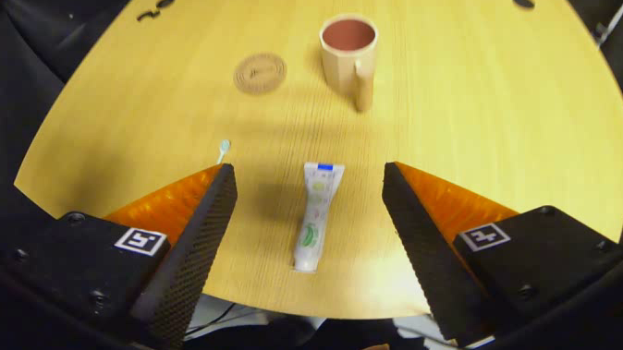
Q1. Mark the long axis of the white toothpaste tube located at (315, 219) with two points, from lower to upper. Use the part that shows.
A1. (303, 272) and (325, 162)

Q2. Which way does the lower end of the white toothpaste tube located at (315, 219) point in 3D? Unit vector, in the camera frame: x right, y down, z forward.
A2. [-0.15, 0.93, -0.33]

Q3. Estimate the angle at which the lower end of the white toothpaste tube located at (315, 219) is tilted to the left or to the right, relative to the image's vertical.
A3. left by 11°

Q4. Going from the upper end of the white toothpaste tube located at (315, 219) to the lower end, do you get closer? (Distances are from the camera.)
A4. yes

